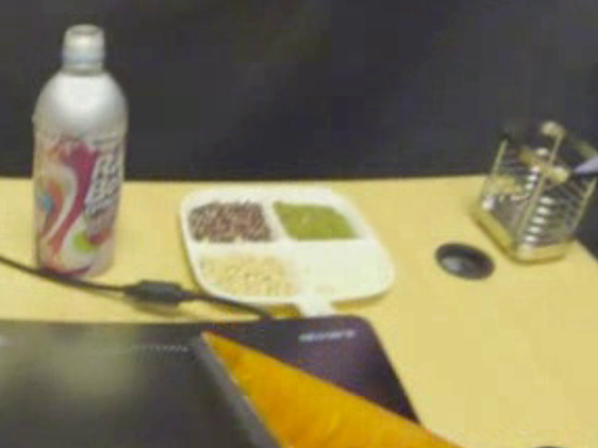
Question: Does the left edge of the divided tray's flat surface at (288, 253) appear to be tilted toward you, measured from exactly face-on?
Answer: Yep

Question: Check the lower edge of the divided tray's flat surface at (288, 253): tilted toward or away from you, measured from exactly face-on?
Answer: Toward me

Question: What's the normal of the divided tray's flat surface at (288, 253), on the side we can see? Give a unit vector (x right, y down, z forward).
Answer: x=0.15, y=-0.83, z=-0.54

